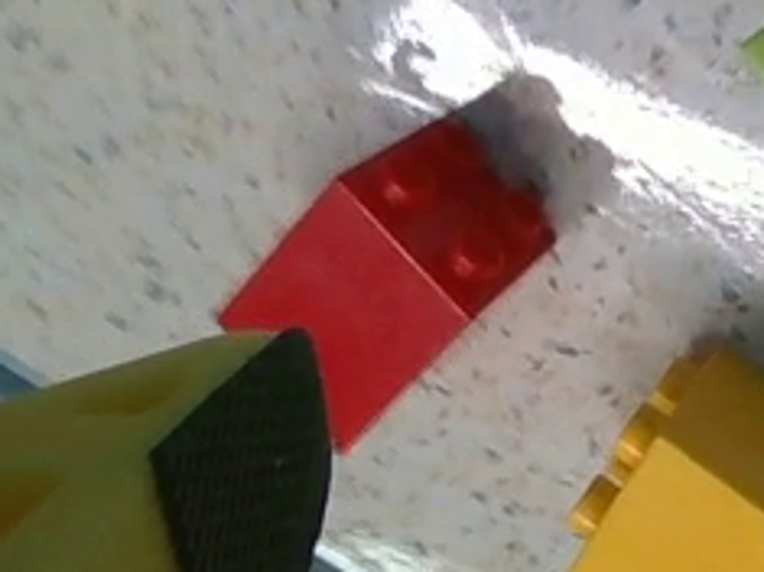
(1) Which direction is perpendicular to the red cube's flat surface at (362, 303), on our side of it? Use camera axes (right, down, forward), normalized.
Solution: x=-0.52, y=0.37, z=-0.77
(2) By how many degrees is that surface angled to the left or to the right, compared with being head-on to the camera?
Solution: 35° left
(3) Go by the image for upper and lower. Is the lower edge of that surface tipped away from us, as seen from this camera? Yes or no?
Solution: yes
